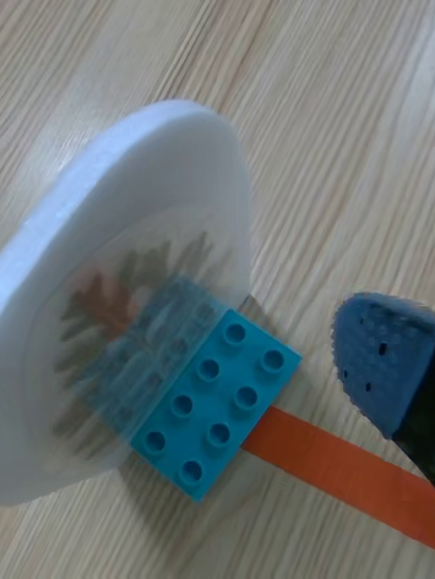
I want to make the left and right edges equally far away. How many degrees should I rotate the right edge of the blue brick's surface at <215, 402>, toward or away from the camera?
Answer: turn it toward the camera by 2 degrees
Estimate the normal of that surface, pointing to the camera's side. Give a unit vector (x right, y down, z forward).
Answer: [0.03, -0.20, -0.98]
